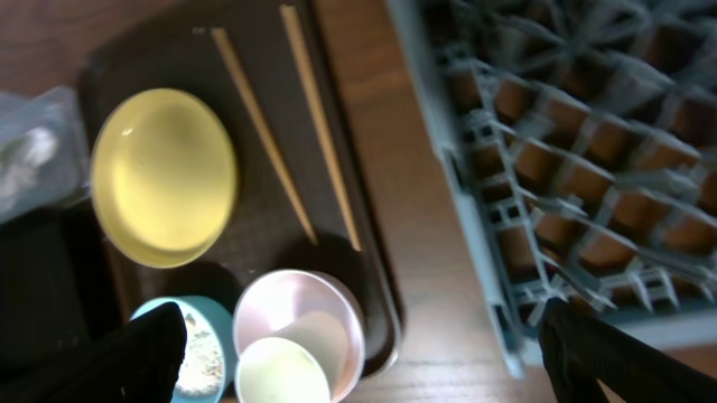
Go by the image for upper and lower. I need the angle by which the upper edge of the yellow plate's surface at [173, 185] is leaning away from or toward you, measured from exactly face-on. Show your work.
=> Normal (right, down, forward): [-0.28, 0.05, -0.96]
Result: 1° toward me
